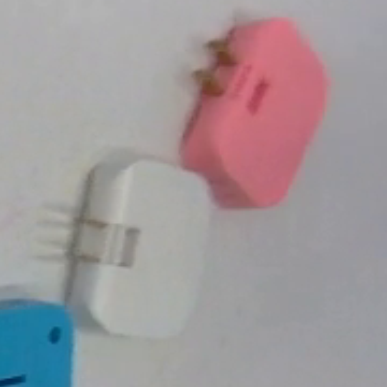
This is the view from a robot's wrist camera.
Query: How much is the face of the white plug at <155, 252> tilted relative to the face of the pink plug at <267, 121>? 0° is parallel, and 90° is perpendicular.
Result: 0 deg.
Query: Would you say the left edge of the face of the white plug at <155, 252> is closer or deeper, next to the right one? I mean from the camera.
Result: Closer.
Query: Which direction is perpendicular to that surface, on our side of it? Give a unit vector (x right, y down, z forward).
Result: x=0.82, y=0.03, z=-0.57
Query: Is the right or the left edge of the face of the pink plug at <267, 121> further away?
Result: The right edge.
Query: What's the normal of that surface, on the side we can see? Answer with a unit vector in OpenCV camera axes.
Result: x=0.82, y=0.03, z=-0.58
